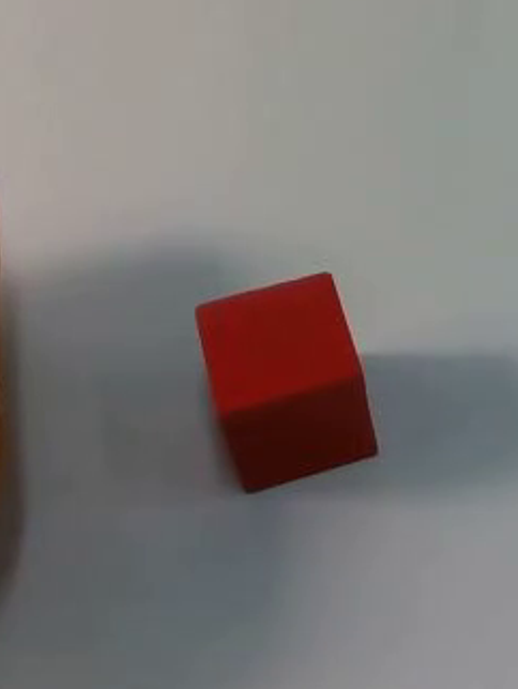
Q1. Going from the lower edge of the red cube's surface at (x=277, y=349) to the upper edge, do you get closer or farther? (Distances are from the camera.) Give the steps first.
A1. Normal (right, down, forward): [-0.19, -0.62, -0.76]
Result: farther

